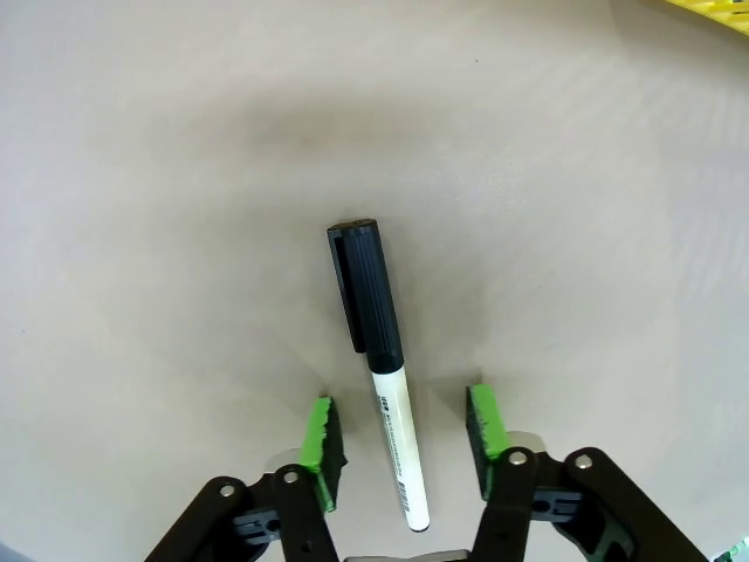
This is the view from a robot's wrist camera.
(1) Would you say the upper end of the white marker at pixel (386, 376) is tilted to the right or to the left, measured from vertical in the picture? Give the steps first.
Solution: Ends: upper (349, 221); lower (424, 530)
Result: left
